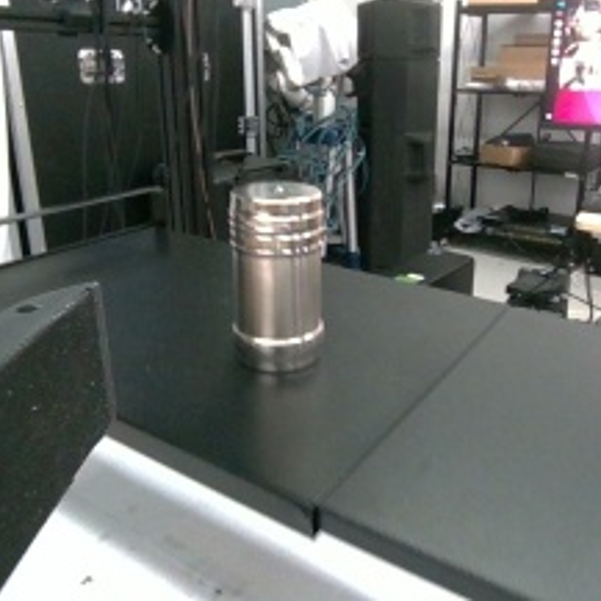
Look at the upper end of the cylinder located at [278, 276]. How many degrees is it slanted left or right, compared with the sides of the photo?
1° left
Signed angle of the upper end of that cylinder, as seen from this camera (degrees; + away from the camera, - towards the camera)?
-20
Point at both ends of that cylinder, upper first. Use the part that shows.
[276, 181] and [279, 372]
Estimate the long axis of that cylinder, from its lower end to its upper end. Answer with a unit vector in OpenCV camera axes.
x=0.00, y=-0.93, z=-0.37
